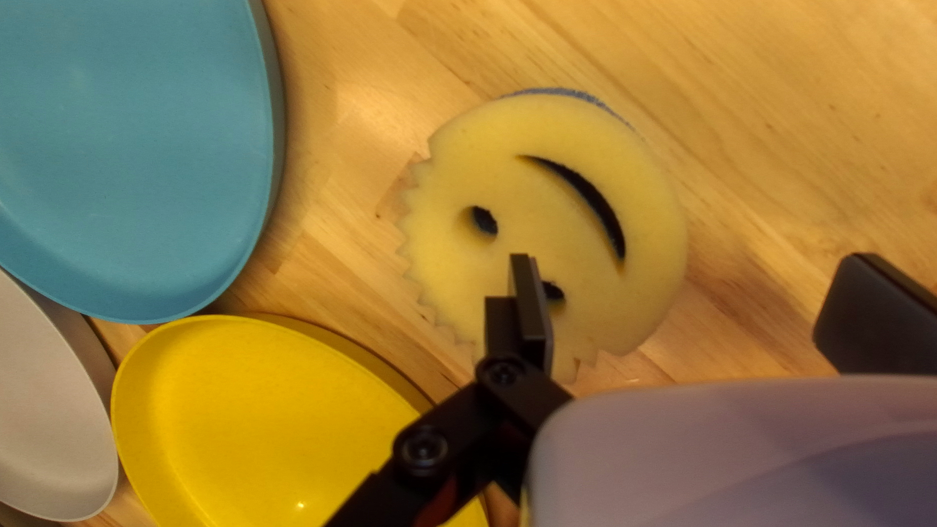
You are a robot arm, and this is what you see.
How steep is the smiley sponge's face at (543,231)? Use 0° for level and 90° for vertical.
3 degrees
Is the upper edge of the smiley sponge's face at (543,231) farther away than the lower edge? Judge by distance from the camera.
no
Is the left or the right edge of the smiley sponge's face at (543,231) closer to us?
right
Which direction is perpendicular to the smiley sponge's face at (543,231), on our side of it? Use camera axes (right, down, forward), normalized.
[-0.34, 0.39, -0.85]
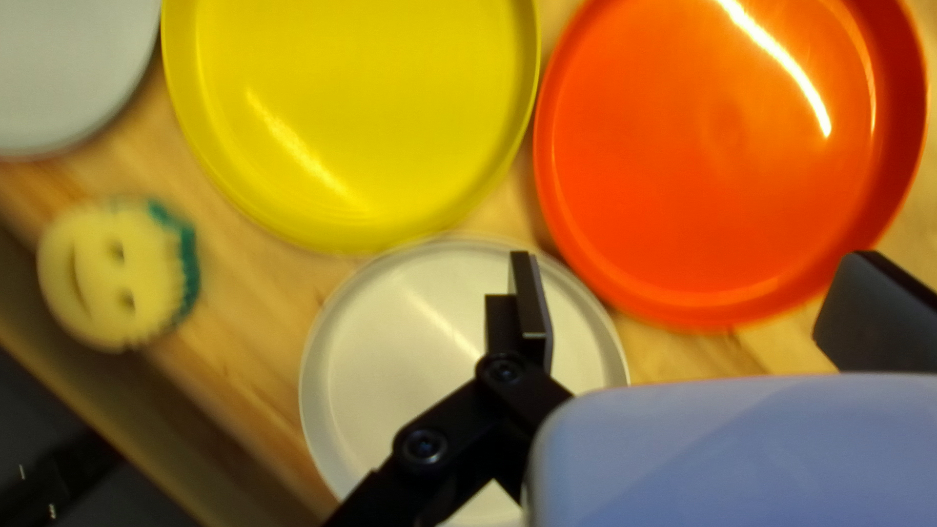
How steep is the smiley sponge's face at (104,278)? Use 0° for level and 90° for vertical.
2 degrees
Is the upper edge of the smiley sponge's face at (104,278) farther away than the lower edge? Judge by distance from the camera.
no
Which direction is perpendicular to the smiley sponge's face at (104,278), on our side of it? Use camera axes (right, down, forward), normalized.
[-0.03, 0.18, -0.98]
